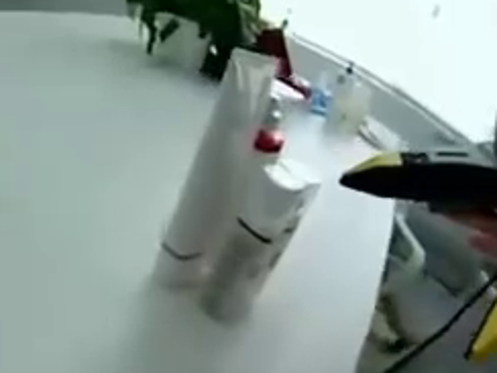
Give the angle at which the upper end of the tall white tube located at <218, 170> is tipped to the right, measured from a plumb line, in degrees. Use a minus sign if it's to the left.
-2
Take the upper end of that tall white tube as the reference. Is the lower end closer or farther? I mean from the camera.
Farther
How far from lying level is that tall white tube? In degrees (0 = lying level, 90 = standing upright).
87 deg
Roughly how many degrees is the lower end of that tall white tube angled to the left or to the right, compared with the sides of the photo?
20 deg left
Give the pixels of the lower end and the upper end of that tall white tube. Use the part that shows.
<172, 288> and <257, 52>
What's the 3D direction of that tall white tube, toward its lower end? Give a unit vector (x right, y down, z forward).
[-0.37, 0.85, 0.37]
